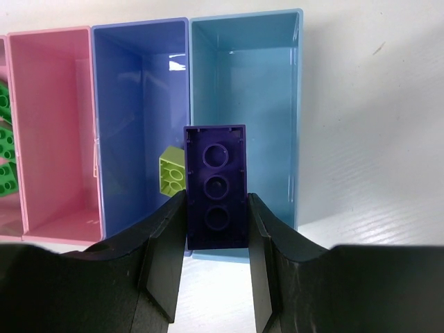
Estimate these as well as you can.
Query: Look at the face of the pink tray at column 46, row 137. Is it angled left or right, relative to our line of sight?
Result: right
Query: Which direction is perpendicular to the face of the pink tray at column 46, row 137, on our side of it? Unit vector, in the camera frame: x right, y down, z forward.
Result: x=0.97, y=0.03, z=-0.24
